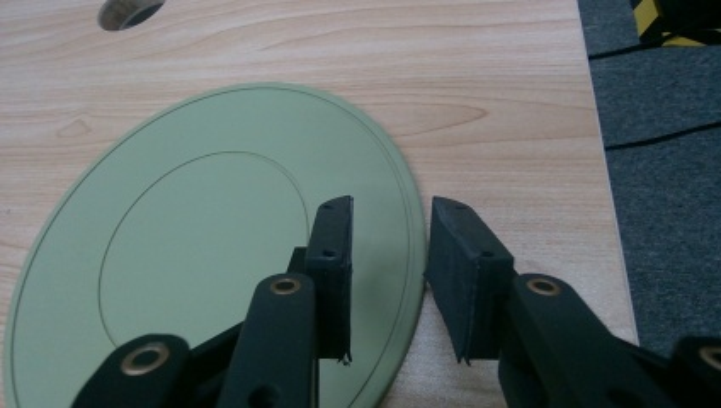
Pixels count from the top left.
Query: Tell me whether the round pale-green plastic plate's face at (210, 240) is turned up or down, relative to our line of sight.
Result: Up
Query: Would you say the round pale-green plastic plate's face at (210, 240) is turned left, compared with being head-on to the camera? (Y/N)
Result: Y
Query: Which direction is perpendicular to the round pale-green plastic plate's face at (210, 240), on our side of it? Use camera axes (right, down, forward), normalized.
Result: [-0.20, -0.44, -0.87]
